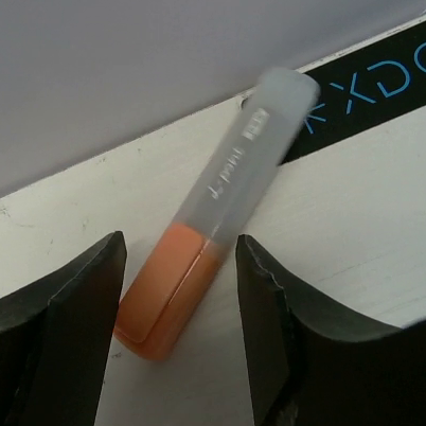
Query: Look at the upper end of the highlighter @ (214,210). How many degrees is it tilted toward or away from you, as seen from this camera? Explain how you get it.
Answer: Ends: upper (298,70); lower (130,350)
Axis, lower to upper (right, down, forward): [0.50, -0.83, 0.26]
Result: Away by 18°.
